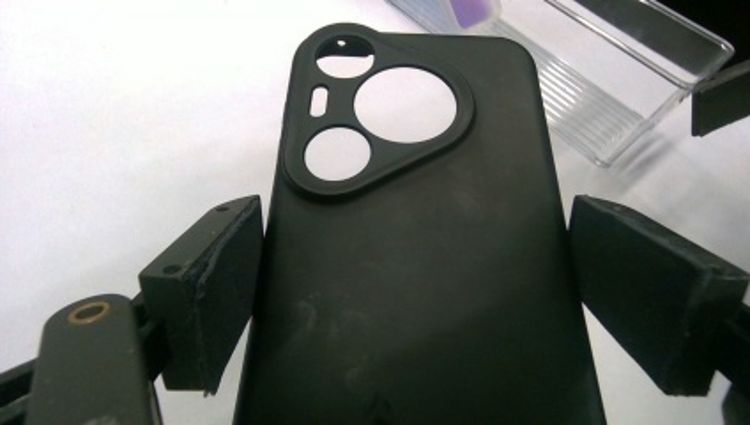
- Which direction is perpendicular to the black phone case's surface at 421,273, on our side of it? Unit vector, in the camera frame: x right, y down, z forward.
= [-0.02, -0.36, -0.93]
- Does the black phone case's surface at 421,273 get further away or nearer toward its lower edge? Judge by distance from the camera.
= Nearer
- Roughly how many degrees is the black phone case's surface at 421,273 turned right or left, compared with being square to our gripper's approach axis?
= Left by 1 degree
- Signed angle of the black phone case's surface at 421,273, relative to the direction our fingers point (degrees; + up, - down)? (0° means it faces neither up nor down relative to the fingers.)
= 40
